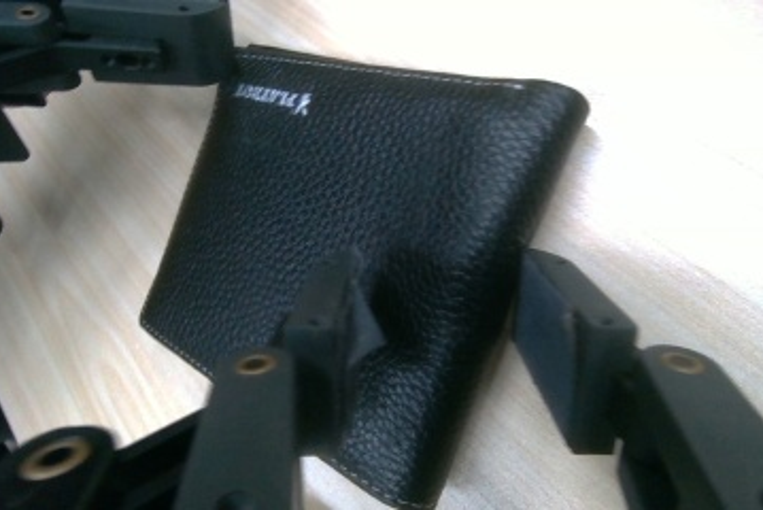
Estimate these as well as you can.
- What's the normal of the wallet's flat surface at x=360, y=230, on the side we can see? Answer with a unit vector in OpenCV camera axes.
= (-0.47, -0.12, -0.87)
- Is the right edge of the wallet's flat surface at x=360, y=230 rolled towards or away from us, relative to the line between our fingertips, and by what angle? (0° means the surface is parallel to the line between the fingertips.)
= Towards by 27°
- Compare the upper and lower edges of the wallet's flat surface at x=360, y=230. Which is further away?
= Upper
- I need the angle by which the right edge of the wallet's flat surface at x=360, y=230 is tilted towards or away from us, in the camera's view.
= Towards by 31°
